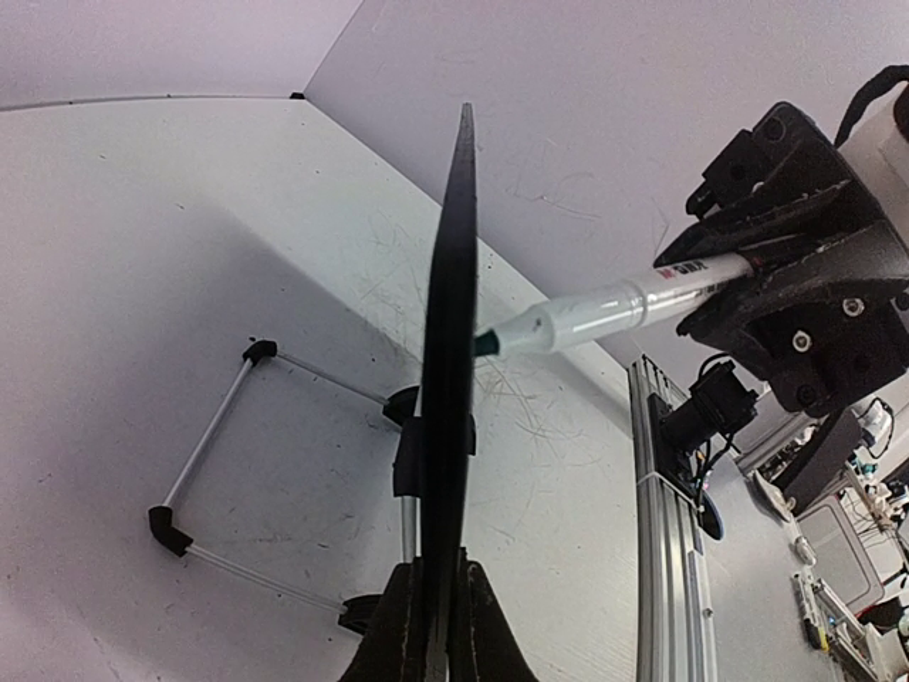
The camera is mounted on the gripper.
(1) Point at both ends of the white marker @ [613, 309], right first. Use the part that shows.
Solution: [750, 264] and [476, 353]
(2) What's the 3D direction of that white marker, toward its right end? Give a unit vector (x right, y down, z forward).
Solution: x=0.88, y=-0.26, z=0.40
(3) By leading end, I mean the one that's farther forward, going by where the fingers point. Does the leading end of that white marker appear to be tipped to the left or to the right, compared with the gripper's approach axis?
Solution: to the right
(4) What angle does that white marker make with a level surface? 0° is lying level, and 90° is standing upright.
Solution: 29°
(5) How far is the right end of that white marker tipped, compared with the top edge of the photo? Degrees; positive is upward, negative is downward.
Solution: 18
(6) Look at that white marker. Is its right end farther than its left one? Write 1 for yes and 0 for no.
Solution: 1
